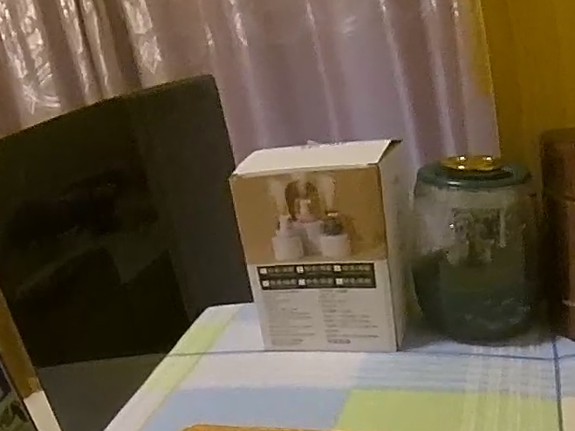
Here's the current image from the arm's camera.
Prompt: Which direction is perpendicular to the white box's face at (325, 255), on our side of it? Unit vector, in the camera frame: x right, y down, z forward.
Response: x=-0.31, y=0.28, z=-0.91

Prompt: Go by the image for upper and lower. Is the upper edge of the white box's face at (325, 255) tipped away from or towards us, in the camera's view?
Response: Towards us.

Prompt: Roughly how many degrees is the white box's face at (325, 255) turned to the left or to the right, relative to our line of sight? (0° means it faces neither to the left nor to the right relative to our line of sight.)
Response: 16° to the left.

